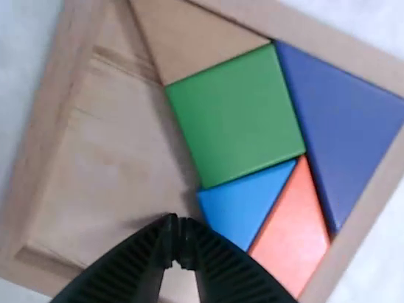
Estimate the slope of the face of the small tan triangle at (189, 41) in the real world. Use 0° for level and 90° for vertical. 1°.
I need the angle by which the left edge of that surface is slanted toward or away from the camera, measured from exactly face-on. Away by 5°.
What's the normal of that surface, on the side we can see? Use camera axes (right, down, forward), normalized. [-0.04, 0.13, -0.99]
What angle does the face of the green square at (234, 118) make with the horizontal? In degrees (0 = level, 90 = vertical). 3°.
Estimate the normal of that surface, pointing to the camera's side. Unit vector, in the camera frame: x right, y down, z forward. [-0.02, 0.12, -0.99]
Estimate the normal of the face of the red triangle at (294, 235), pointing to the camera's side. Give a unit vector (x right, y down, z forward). [0.01, 0.19, -0.98]
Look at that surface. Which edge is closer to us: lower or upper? Upper.
